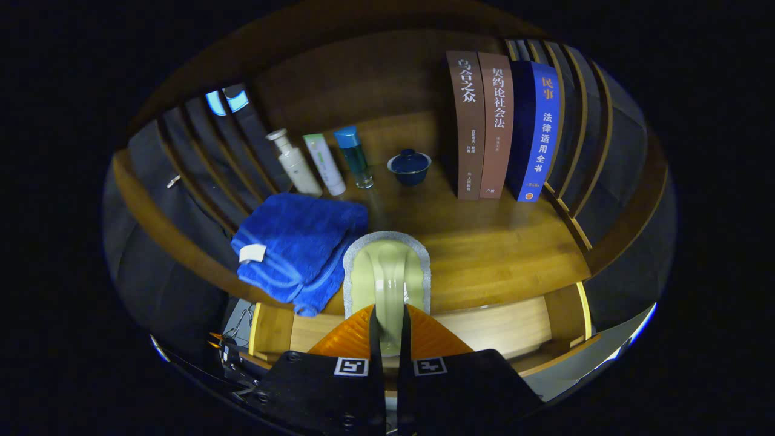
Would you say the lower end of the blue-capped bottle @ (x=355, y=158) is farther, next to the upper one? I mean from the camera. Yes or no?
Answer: Yes
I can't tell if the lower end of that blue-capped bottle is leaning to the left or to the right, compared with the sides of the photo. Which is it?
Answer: To the right
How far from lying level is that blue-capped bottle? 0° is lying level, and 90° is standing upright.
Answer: 86°
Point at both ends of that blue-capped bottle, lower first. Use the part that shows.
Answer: (x=367, y=189) and (x=343, y=127)
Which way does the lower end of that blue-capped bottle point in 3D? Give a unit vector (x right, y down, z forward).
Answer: [0.18, 0.61, 0.77]
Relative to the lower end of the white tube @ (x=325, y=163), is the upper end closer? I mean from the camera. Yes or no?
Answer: Yes
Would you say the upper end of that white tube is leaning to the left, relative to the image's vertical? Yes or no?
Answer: Yes
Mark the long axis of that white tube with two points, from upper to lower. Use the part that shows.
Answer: (x=311, y=133) and (x=340, y=194)
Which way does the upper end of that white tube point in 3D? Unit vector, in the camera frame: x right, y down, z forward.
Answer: [-0.20, -0.71, -0.68]
